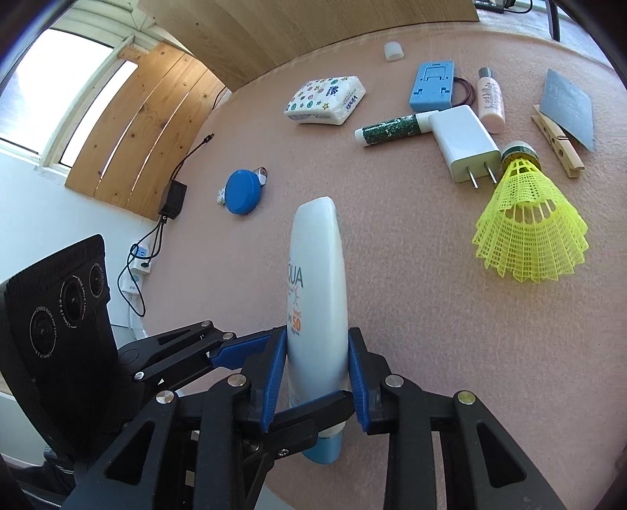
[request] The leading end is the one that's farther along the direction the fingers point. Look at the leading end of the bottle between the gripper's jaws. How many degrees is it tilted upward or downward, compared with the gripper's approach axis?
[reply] up by 71°
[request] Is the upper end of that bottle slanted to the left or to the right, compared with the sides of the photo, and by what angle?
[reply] 0°
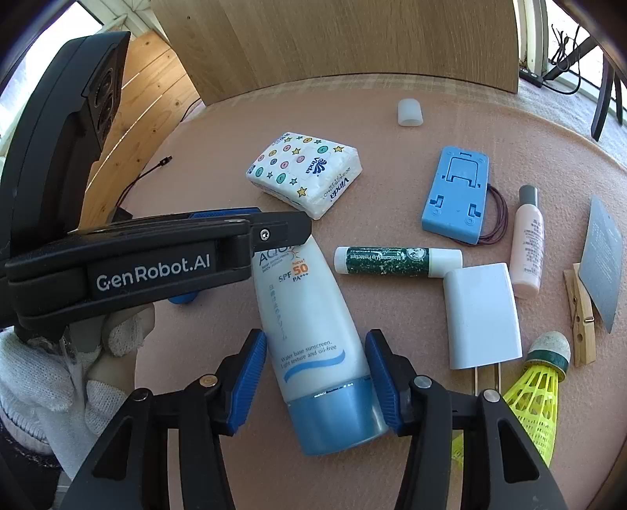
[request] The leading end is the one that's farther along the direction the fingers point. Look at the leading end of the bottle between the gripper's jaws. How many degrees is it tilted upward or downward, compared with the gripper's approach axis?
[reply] up by 38°
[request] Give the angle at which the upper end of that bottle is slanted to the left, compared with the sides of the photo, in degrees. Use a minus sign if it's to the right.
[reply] 18
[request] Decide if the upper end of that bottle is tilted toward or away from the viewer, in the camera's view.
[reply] away
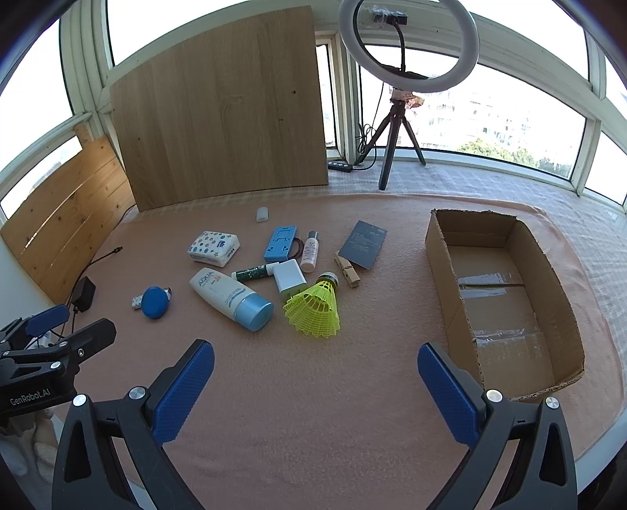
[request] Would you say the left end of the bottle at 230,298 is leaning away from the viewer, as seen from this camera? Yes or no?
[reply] yes
